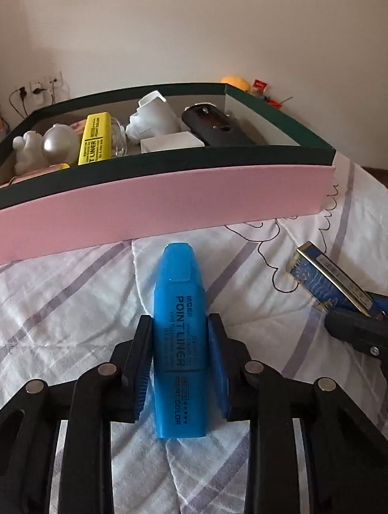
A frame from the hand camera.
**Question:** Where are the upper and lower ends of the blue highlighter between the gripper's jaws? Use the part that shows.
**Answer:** 176,242 and 184,437

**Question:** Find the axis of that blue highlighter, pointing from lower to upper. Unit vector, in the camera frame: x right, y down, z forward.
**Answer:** x=-0.07, y=-0.83, z=0.55

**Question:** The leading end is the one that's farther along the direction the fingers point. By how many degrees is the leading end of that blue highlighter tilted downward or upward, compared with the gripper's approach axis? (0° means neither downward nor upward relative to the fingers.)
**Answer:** Up by 41°.

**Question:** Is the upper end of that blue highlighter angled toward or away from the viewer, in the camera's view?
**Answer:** Away.

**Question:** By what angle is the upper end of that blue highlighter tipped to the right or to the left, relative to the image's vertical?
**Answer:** Left by 2°.

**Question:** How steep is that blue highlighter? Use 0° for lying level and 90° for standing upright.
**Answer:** 6°.

